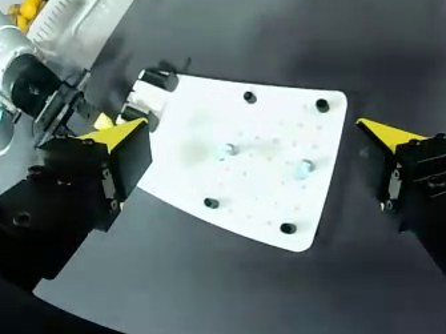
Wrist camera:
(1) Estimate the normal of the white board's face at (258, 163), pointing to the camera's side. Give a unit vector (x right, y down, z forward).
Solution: [-0.47, -0.24, -0.85]
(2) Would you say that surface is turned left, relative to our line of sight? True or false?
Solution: true
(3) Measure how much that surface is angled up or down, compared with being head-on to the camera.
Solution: up by 15°
